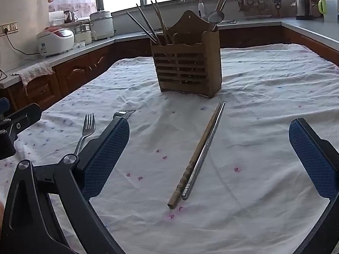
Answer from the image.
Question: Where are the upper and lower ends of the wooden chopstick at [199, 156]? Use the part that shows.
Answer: [223, 101] and [172, 209]

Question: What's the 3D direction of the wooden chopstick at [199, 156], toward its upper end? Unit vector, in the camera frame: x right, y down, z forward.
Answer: (0.43, -0.55, 0.72)

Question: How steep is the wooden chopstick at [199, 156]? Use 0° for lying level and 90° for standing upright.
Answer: 1 deg

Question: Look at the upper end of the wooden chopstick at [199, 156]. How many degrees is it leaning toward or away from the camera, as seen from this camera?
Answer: 48 deg away

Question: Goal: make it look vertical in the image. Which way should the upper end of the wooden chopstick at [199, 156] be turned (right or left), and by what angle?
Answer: turn it 25 deg left

